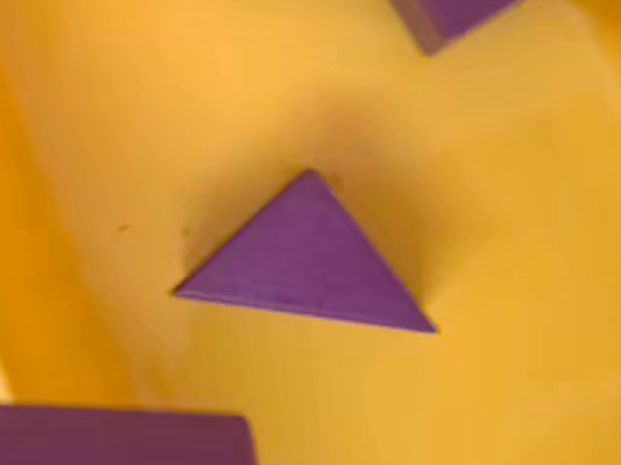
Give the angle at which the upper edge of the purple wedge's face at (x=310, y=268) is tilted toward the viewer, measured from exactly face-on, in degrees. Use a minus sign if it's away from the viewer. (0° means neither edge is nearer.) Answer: 5
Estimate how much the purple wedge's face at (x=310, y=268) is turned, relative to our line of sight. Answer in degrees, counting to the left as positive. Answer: -2
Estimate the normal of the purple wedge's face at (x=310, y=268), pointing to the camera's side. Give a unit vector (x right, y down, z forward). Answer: [0.03, 0.06, -1.00]
